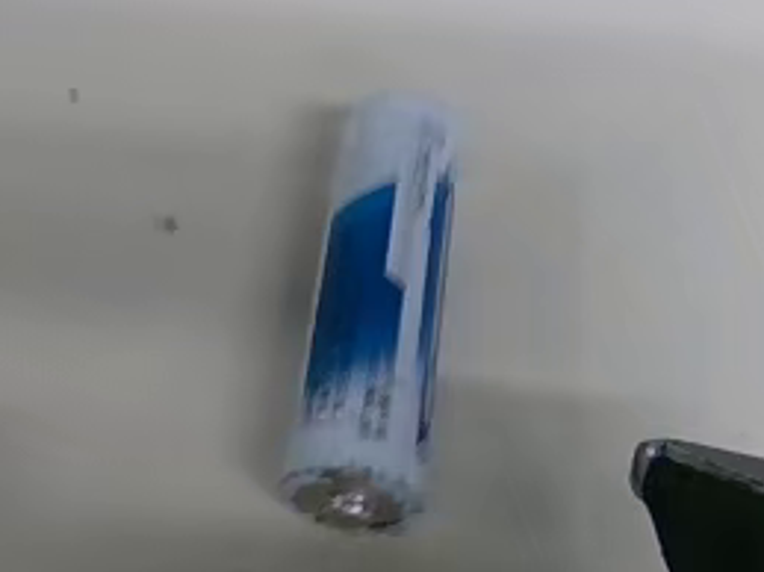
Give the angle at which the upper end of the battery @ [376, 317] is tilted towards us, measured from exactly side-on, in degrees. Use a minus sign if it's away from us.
-33
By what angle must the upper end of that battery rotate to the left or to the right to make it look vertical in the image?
turn it left by 7 degrees
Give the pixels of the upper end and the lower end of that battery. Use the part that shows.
[403, 99] and [349, 527]
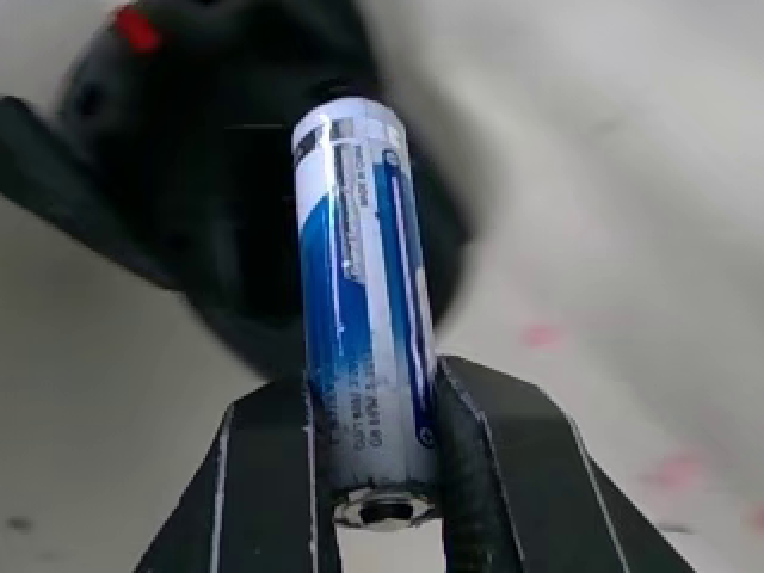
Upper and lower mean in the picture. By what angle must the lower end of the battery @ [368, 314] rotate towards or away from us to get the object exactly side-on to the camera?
turn it away from us by 40 degrees
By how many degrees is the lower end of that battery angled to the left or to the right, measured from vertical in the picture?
right by 6 degrees
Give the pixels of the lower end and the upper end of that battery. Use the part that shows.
[390, 529] and [346, 98]
